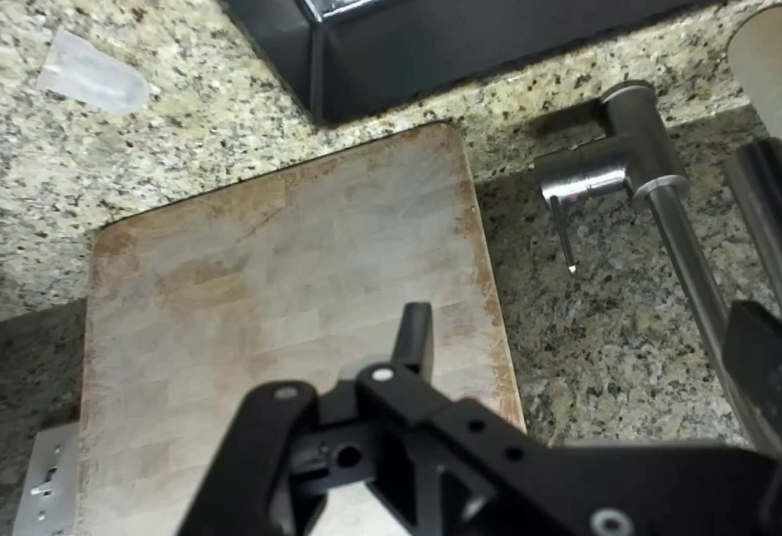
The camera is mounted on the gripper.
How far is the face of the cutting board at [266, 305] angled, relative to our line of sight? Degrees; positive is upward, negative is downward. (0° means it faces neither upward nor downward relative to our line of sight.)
17
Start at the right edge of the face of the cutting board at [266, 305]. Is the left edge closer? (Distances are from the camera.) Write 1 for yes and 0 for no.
0
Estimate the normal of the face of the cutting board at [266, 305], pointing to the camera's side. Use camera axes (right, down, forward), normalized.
(-0.38, -0.30, -0.87)
